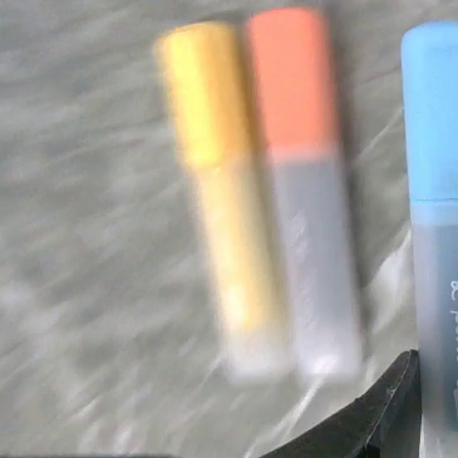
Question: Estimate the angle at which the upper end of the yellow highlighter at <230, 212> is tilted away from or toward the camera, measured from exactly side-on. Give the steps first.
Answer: Ends: upper <187, 21>; lower <268, 379>
Axis, lower to upper (right, down, forward): [-0.18, -0.98, 0.01]
Result: Away by 2°

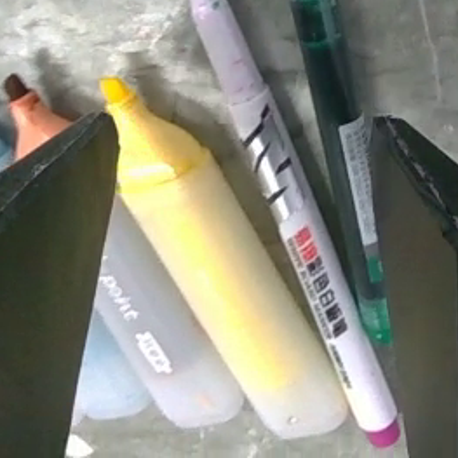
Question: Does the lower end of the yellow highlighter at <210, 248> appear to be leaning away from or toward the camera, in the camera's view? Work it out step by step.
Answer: Ends: lower <322, 438>; upper <109, 75>
Axis, upper to lower (right, down, forward): [0.46, 0.78, 0.42]
Result: Away

